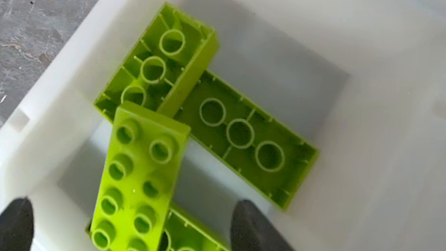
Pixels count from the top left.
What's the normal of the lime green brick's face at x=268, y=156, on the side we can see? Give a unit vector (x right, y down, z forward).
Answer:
(0.04, -0.08, -1.00)
